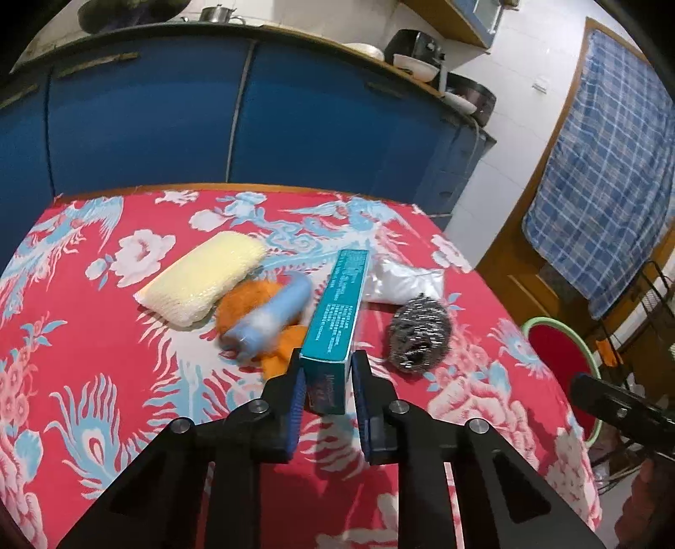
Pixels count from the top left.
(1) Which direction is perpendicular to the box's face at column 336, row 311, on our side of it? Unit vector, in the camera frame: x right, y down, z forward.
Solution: x=0.00, y=-0.82, z=-0.58
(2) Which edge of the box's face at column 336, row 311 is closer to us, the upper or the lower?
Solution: lower
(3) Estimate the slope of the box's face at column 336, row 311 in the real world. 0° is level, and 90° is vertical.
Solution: 17 degrees
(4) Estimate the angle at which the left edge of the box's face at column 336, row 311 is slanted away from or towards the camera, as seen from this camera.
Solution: 0 degrees
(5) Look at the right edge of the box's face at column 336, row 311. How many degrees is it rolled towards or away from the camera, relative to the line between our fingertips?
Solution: towards by 1 degree
